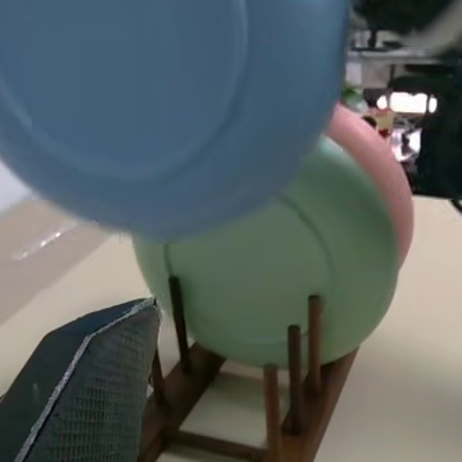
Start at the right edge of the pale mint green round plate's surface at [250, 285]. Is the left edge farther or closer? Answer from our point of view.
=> farther
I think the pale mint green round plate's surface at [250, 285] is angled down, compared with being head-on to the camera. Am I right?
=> yes
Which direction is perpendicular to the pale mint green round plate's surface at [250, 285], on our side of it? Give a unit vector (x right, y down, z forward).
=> [-0.41, 0.39, -0.82]
